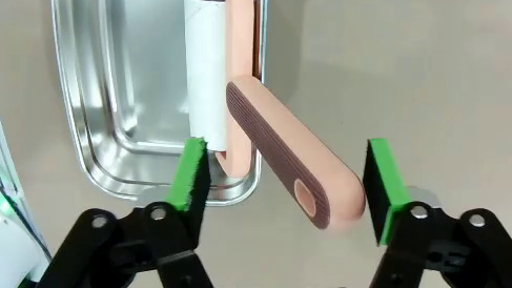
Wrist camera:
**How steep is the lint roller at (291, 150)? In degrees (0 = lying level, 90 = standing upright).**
67°

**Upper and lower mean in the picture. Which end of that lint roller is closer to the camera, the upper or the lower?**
the lower end

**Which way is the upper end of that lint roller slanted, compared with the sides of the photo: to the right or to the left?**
left

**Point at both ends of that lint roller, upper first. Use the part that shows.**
(232, 77) and (353, 223)

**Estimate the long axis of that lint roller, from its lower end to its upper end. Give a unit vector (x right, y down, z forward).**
(-0.37, -0.53, 0.76)

